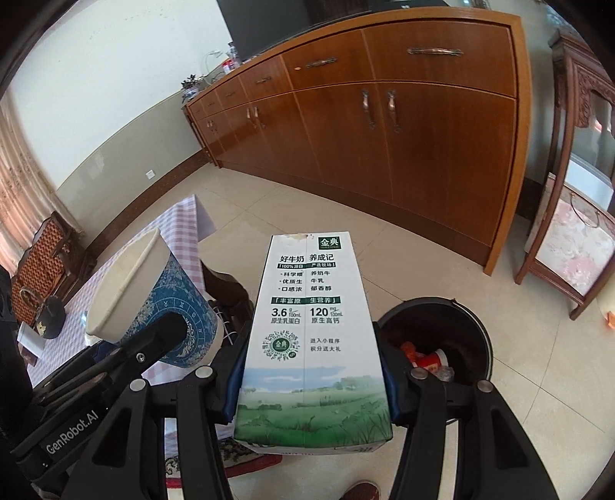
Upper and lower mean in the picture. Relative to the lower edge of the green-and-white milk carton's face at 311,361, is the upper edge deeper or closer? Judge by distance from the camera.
Deeper.
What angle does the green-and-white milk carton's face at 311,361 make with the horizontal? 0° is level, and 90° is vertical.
14 degrees.
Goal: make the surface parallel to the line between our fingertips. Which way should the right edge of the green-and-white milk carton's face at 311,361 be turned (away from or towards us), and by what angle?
Turn it 4 degrees away from us.
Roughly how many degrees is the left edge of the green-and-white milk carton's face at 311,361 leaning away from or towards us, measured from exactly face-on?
3 degrees away from us.
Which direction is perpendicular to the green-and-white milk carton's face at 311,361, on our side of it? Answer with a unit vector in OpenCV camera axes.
x=-0.06, y=-0.78, z=-0.63
